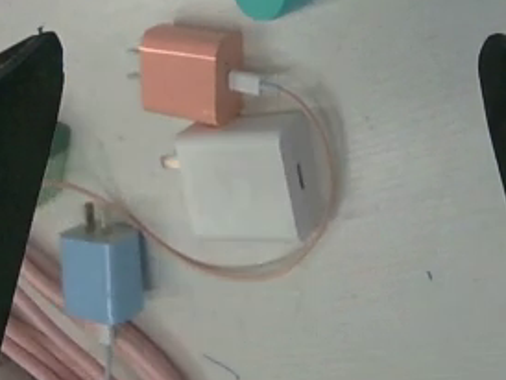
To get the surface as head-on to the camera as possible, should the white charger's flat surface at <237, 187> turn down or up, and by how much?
Turn it up by 25 degrees.
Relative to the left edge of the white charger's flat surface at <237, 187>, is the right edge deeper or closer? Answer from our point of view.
Closer.
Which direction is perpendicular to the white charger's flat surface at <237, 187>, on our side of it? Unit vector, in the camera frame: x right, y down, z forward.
[-0.44, 0.39, -0.81]
